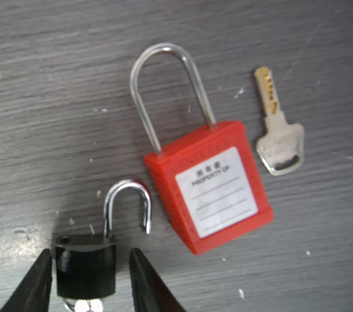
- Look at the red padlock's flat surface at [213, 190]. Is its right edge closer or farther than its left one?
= Farther
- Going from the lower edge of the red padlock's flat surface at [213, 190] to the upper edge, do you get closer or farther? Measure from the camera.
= Closer
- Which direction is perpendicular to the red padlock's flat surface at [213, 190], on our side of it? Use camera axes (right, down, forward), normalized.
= x=0.42, y=0.13, z=-0.90
